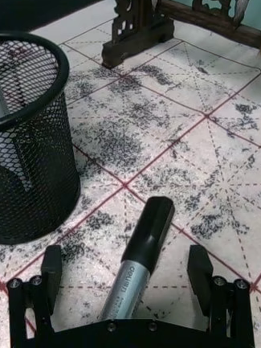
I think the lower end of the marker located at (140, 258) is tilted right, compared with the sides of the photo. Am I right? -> no
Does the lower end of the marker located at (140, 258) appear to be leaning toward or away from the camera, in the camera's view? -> toward
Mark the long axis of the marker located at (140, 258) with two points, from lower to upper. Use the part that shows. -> (113, 325) and (164, 196)
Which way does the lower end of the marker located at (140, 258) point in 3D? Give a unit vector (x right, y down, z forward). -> (-0.38, 0.76, -0.53)
